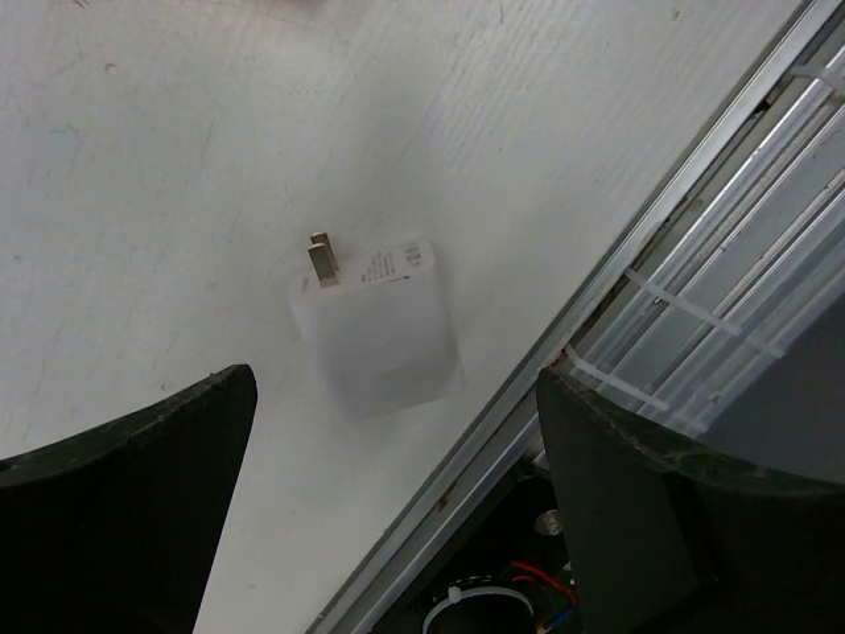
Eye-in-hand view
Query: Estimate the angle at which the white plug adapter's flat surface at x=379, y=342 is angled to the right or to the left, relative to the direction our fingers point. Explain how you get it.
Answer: Normal (right, down, forward): (0.13, 0.47, -0.88)
Fingers: (0.00, -0.77, 0.64)
Result: 7 degrees to the right.
